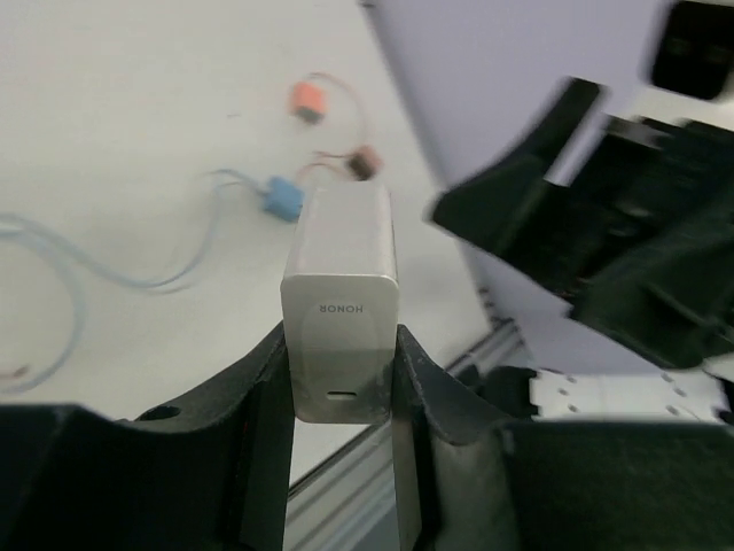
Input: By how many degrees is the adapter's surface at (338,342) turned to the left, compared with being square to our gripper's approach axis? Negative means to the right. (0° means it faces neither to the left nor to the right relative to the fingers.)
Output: -2
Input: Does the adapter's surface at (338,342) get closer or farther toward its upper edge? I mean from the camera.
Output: Closer
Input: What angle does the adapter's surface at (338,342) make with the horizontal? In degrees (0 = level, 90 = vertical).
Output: 63 degrees
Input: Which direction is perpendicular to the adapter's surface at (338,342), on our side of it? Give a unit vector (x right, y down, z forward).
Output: x=0.03, y=0.53, z=-0.85
